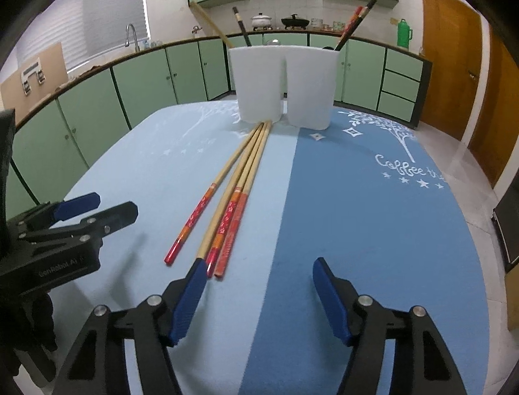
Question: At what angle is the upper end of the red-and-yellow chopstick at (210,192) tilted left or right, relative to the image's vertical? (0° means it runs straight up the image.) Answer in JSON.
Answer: {"direction": "right", "degrees": 33}

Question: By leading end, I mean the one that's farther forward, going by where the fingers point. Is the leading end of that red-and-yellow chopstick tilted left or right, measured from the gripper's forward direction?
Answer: Right.

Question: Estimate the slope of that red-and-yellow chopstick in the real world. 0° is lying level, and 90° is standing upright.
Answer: 0 deg.

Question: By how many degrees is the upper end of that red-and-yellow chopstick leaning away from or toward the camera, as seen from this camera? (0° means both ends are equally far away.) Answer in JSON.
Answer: {"direction": "away", "degrees": 44}

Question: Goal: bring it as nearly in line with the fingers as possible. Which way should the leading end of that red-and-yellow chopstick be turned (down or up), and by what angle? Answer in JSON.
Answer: {"turn": "down", "degrees": 36}

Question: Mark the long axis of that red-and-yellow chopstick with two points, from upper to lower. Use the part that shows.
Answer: (260,123) and (166,264)

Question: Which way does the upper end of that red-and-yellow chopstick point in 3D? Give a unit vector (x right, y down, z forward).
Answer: [0.30, -0.69, 0.66]

